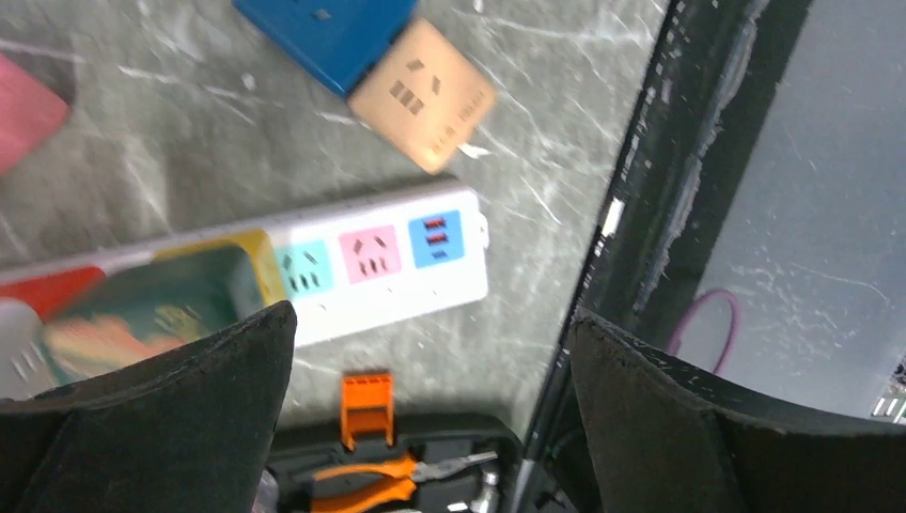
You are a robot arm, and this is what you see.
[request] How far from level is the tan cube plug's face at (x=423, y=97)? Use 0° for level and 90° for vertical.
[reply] 5 degrees
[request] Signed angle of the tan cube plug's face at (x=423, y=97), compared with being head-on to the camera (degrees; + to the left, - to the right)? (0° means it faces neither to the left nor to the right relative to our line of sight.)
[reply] -11
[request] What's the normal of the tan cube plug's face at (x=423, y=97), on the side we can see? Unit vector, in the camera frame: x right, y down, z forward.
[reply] [0.24, 0.28, -0.93]
